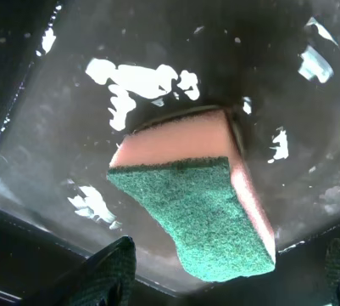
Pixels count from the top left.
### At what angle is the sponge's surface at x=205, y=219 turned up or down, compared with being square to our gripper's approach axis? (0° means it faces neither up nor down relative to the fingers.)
14° down

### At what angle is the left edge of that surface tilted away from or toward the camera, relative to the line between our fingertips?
4° away

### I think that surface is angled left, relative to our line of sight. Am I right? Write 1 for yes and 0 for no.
1

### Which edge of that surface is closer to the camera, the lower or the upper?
upper

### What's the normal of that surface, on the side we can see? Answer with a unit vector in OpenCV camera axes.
[-0.24, 0.65, -0.73]

